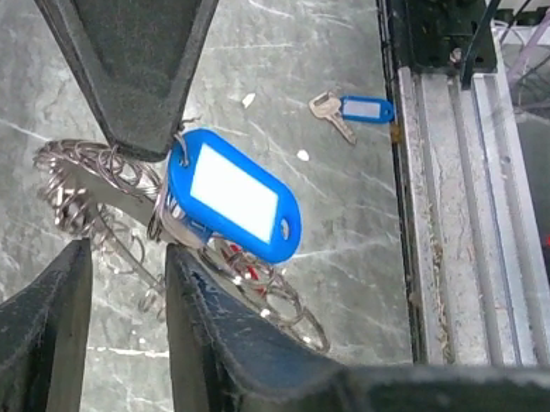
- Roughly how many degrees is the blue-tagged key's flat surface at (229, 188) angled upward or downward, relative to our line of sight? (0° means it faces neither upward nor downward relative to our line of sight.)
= upward by 7 degrees
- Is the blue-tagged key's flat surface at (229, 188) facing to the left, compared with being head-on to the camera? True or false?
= false
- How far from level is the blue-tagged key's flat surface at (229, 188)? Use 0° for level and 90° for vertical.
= 47 degrees
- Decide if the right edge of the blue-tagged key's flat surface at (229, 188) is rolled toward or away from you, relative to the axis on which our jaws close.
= away from me
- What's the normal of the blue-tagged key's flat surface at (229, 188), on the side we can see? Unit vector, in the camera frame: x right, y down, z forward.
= (0.78, -0.06, -0.62)
